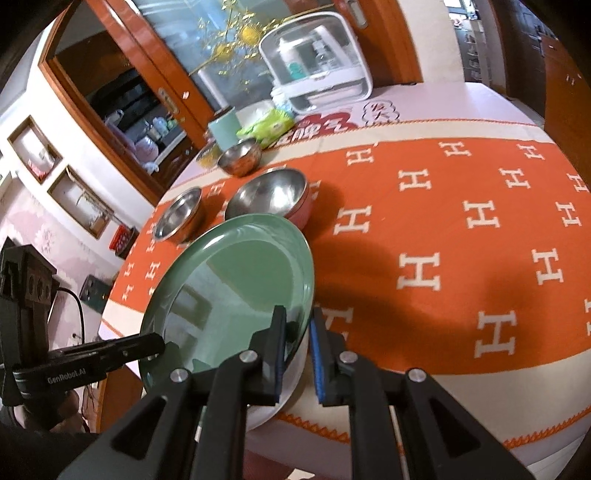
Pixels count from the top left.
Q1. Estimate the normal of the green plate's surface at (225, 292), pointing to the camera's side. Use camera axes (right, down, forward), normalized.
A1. (-0.48, -0.47, -0.74)

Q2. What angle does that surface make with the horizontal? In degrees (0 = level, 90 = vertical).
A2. 8°.

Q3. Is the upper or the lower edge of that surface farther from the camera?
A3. Upper.

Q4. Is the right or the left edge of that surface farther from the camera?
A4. Left.

